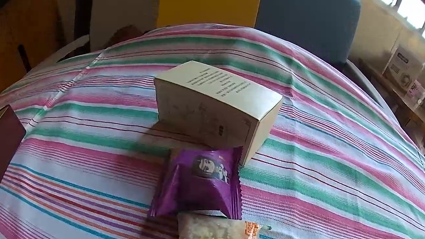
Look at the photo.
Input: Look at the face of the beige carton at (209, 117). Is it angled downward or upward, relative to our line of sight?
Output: Down.
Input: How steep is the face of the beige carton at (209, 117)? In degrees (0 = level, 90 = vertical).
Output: 88°.
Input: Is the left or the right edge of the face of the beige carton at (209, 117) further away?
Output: Left.
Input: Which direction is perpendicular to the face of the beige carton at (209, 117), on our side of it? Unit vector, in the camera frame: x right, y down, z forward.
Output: [-0.56, 0.44, -0.70]
